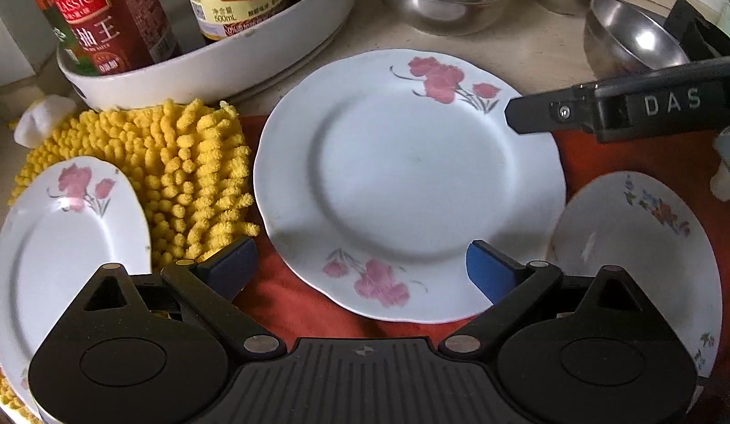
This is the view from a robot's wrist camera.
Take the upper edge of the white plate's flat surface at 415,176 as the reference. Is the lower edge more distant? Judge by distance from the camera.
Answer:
No
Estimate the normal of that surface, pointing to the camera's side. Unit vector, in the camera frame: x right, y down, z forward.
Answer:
x=-0.01, y=-0.40, z=-0.92
